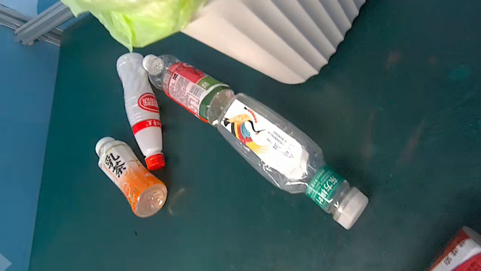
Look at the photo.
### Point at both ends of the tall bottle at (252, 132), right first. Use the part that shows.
(361, 214) and (147, 52)

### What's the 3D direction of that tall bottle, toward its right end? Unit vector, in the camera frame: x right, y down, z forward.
[0.69, 0.51, -0.51]

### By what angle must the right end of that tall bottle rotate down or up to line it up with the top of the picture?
turn it 37° up

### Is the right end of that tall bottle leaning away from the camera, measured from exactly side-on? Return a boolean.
false

